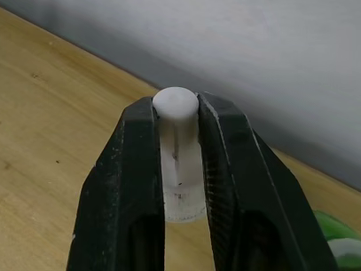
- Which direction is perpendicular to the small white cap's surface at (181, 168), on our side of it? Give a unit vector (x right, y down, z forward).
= [0.14, 0.61, -0.78]
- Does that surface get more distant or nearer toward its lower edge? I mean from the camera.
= more distant
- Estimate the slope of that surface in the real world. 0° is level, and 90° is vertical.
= 62°
